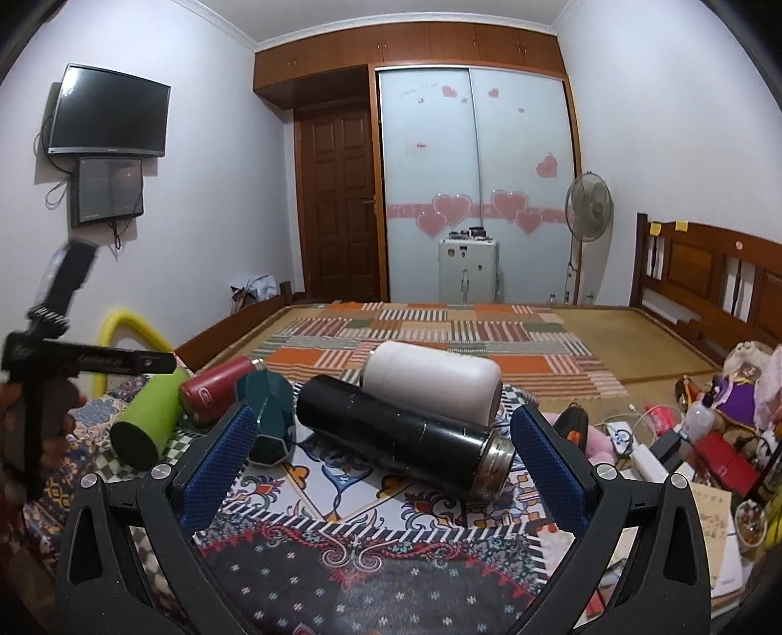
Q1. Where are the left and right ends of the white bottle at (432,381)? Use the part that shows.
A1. (364,364) and (500,396)

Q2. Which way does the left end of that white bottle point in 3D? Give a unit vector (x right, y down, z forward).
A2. [-0.86, -0.13, 0.49]

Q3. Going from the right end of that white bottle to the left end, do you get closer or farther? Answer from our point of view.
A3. Farther.

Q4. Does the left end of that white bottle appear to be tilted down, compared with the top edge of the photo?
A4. No.

